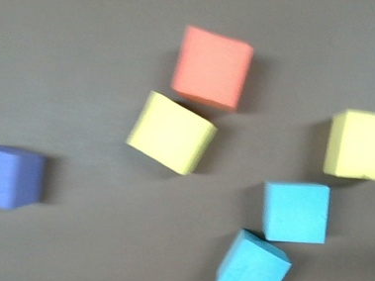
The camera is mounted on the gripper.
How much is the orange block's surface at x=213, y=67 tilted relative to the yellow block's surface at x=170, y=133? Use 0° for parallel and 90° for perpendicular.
1°
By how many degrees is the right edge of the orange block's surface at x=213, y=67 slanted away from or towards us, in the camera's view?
towards by 3°
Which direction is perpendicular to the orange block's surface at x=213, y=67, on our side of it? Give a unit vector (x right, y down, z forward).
(-0.12, -0.04, -0.99)
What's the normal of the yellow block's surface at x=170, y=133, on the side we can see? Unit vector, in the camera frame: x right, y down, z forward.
(-0.13, -0.04, -0.99)
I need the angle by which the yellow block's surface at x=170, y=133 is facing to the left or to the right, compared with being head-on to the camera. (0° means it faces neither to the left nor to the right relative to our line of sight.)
left by 10°
